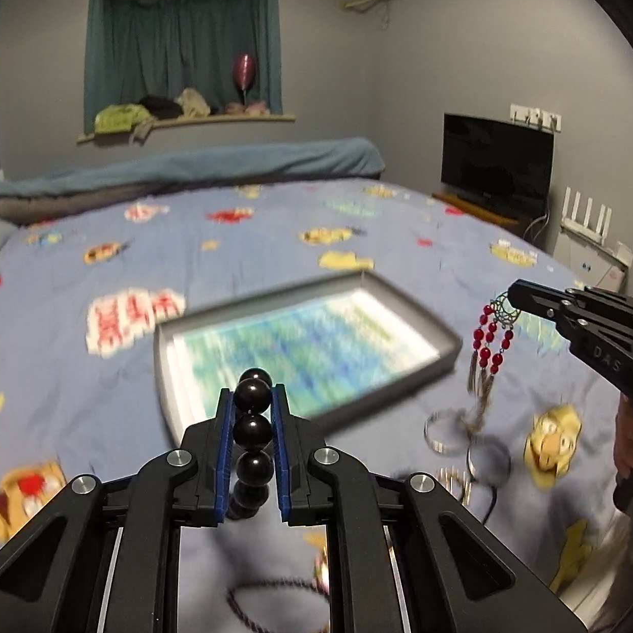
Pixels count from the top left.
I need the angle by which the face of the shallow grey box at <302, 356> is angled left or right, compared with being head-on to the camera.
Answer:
Right by 3°
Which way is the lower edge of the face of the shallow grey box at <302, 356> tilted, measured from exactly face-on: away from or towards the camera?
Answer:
Towards
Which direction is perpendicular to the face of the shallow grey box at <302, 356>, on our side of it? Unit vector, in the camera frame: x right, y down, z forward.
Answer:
(0.05, -0.81, -0.58)
